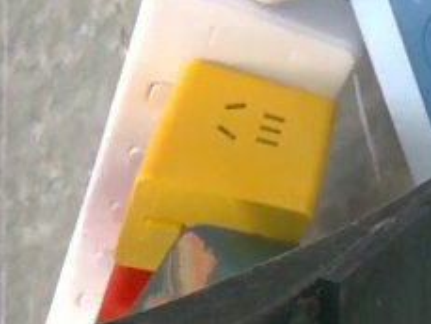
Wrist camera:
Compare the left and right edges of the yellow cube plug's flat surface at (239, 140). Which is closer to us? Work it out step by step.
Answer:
Normal (right, down, forward): x=0.17, y=-0.44, z=-0.88
Result: left
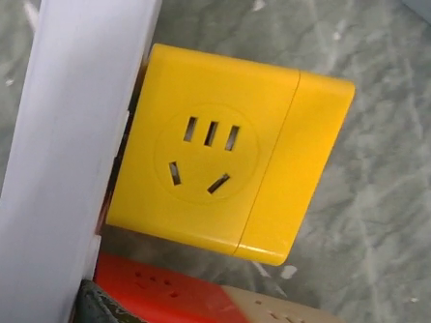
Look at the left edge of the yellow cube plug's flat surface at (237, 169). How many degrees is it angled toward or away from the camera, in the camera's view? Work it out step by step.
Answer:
Normal (right, down, forward): x=0.24, y=0.08, z=-0.97
Result: toward by 16°
